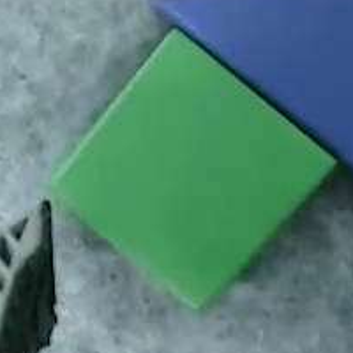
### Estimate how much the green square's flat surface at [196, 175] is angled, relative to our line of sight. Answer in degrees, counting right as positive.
-2

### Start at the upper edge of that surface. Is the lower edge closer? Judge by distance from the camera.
No.

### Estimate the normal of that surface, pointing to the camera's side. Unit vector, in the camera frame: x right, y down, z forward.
(-0.05, 0.15, -0.99)

